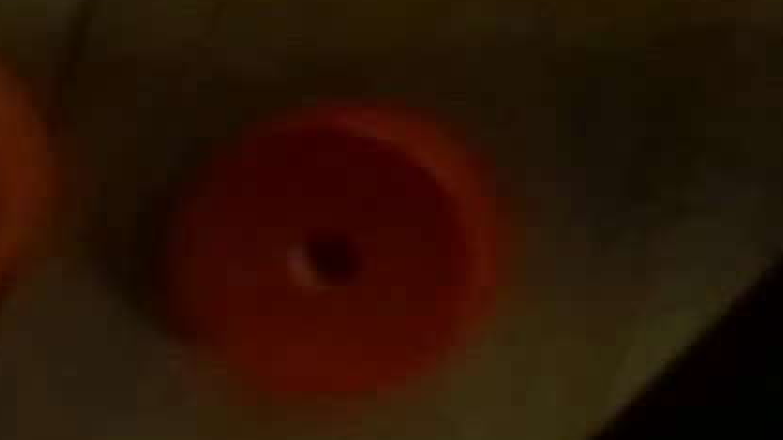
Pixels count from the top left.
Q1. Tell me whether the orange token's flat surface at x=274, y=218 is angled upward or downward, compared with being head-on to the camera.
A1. Down.

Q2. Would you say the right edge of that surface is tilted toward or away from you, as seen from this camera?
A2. Toward.

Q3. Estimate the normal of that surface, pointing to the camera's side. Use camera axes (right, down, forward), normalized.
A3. x=-0.34, y=0.38, z=-0.86

